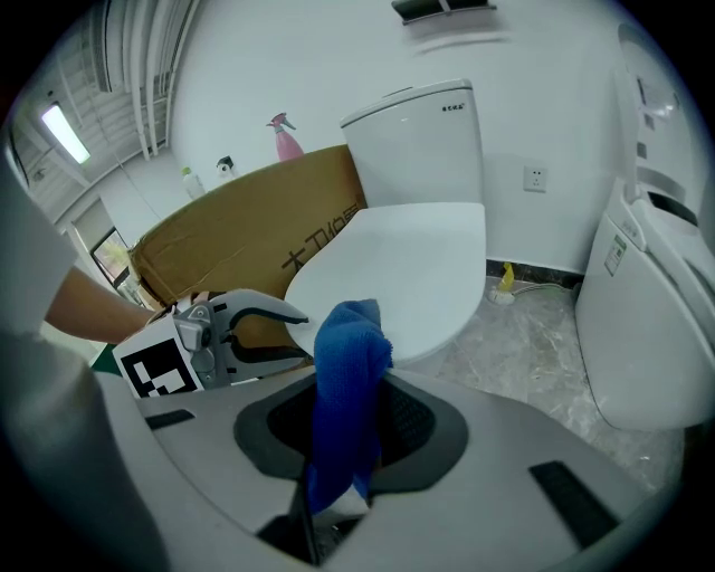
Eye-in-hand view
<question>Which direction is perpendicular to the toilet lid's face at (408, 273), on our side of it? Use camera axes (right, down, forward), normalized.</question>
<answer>(-0.35, -0.67, -0.65)</answer>
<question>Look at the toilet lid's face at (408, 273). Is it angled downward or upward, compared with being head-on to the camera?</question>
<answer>up</answer>
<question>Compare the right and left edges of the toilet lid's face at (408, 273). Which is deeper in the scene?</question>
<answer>left</answer>
